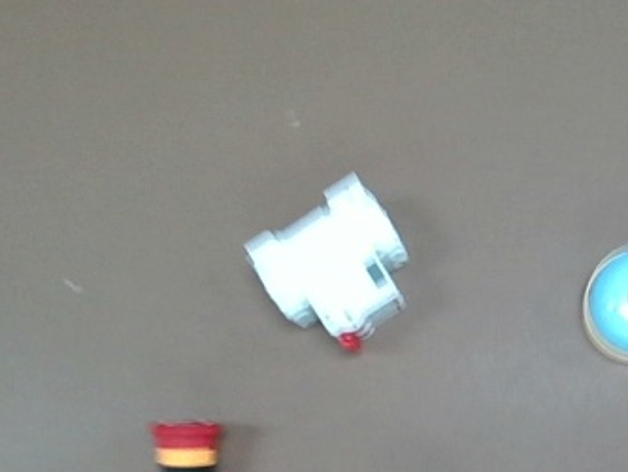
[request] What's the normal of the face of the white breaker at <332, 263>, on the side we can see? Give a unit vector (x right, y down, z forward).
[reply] x=-0.24, y=-0.26, z=-0.93
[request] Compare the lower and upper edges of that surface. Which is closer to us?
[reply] lower
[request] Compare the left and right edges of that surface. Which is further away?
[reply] left
